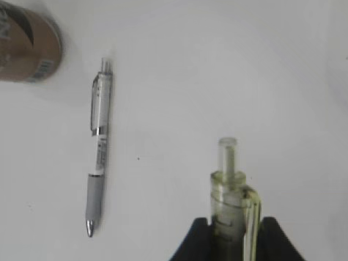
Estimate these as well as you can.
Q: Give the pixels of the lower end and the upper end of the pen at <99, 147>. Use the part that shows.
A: <93, 237> and <103, 58>
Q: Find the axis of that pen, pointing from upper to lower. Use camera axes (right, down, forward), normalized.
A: (-0.09, 0.99, 0.11)
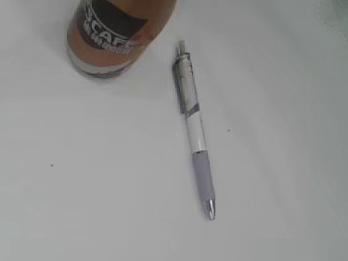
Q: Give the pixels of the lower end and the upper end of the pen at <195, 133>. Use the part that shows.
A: <212, 219> and <178, 42>
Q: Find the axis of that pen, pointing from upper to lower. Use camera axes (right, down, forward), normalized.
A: (0.19, 0.95, -0.23)
